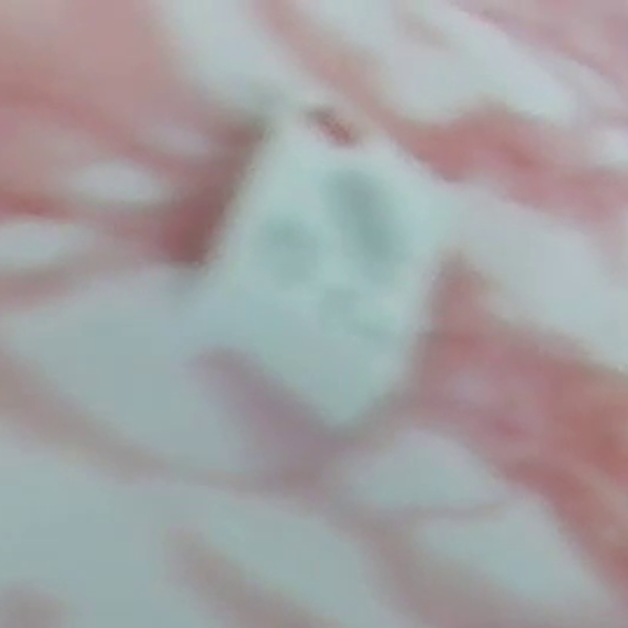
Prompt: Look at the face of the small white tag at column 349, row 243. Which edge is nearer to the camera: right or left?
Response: left

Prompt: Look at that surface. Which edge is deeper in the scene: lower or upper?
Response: upper

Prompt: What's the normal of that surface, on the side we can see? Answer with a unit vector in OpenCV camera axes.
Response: (0.51, -0.52, -0.69)

